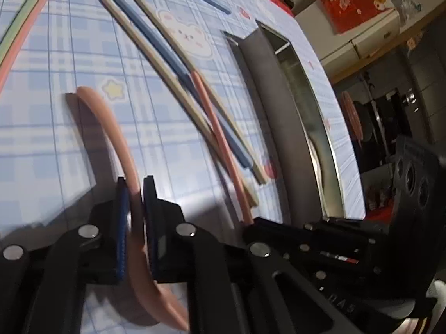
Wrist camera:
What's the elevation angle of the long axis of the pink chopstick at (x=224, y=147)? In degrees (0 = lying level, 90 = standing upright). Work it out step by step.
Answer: Ends: upper (x=192, y=71); lower (x=249, y=224)
Axis, lower to upper (right, down, forward): [-0.35, -0.93, -0.08]
Up: [0.73, -0.23, -0.65]
Result: 1 deg
